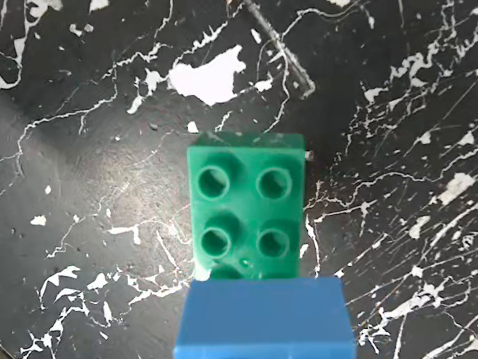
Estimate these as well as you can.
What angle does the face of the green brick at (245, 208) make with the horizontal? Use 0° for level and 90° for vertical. 3 degrees
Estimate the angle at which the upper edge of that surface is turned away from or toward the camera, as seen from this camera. 20 degrees toward
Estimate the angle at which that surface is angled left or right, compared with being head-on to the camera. 9 degrees left
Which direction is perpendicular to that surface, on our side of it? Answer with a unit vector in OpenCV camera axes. x=-0.16, y=0.28, z=-0.95
